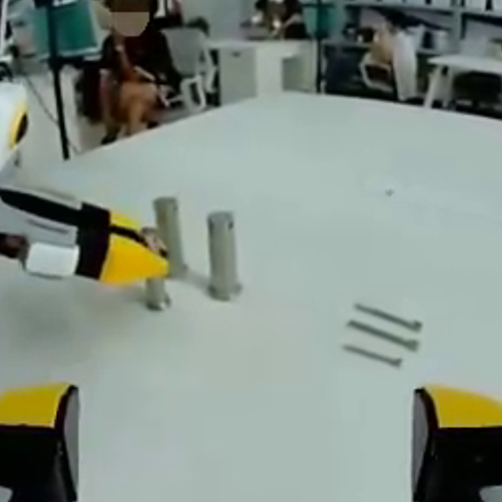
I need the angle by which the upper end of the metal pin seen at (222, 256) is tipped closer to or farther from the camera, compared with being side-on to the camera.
Closer to the camera by 30°.

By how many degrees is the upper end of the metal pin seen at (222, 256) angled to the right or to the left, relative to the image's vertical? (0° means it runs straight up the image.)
To the left by 3°.

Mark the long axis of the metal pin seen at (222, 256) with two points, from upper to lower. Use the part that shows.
(220, 212) and (224, 299)

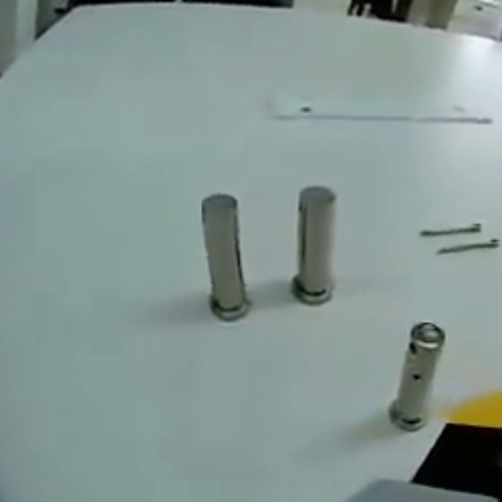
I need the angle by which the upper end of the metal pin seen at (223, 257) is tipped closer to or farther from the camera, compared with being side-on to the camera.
Closer to the camera by 40°.

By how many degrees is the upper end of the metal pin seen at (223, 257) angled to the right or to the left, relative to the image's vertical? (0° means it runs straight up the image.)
To the left by 5°.

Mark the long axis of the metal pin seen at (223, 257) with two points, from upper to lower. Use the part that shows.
(219, 194) and (231, 320)

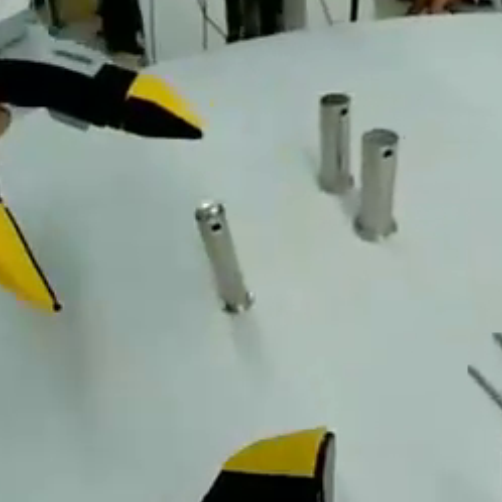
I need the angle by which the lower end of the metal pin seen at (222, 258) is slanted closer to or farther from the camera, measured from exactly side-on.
Farther from the camera by 45°.

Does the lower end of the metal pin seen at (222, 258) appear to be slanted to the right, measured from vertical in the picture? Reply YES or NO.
YES

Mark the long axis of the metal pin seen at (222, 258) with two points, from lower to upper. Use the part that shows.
(239, 312) and (206, 203)

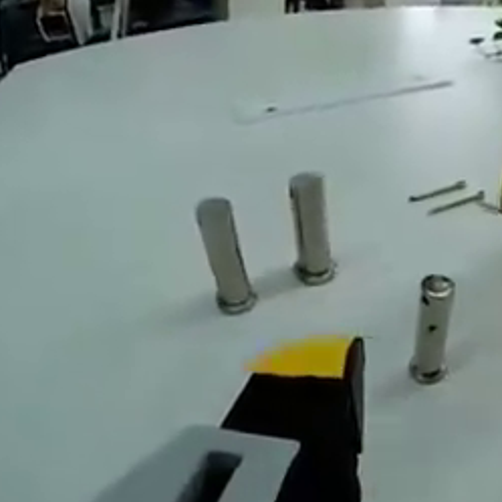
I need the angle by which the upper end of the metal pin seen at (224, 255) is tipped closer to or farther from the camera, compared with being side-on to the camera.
Closer to the camera by 39°.

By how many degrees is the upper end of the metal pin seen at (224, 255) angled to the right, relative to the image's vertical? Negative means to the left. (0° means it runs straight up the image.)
-14

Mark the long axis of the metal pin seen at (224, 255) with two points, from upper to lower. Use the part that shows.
(211, 197) and (240, 313)

